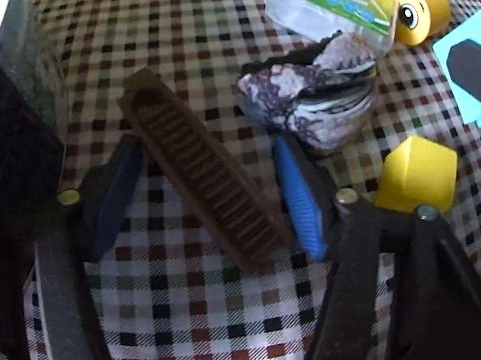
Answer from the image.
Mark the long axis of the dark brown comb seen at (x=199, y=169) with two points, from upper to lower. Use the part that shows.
(x=133, y=74) and (x=270, y=258)
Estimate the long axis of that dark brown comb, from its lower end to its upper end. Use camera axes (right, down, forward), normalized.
(-0.62, -0.78, 0.14)
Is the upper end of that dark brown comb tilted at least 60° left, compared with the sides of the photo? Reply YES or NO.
NO
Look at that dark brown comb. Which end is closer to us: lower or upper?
Lower.
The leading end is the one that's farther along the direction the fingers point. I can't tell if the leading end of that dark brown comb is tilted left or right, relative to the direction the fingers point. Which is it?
Left.
